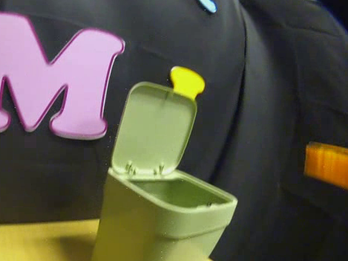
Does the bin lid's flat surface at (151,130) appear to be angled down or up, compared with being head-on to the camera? Down
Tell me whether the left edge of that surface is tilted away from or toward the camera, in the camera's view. Toward
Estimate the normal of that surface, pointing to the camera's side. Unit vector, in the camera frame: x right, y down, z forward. [0.69, 0.25, -0.68]
